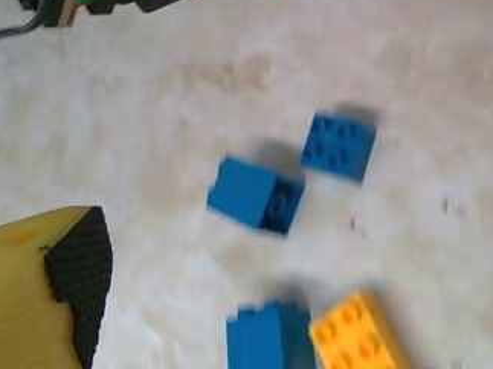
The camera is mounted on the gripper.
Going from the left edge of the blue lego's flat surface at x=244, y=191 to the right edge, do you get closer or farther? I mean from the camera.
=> closer
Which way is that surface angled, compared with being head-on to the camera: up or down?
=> up
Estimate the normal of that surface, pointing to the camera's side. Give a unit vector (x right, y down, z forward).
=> x=-0.57, y=-0.18, z=-0.80
